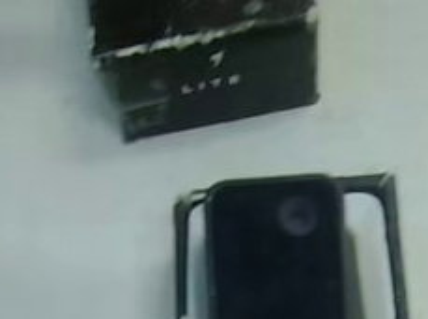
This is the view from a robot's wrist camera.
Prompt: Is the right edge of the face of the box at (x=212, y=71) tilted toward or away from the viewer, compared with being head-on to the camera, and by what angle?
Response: 7° away from the viewer

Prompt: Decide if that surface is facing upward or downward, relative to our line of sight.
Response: Downward

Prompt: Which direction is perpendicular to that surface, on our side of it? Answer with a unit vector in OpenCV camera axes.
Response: (0.10, 0.73, -0.67)

